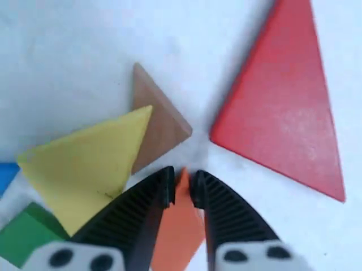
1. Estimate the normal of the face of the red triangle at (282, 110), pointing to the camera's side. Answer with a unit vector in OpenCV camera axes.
x=-0.05, y=0.37, z=-0.93
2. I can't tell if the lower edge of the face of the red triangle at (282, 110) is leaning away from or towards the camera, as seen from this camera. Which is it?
Away
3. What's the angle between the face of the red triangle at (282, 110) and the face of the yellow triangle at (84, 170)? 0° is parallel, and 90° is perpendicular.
3°
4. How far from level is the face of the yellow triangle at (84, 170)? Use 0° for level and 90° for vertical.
1°
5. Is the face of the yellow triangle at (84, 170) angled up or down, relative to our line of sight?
Down
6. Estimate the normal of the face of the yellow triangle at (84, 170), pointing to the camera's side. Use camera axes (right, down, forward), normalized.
x=-0.04, y=0.42, z=-0.91
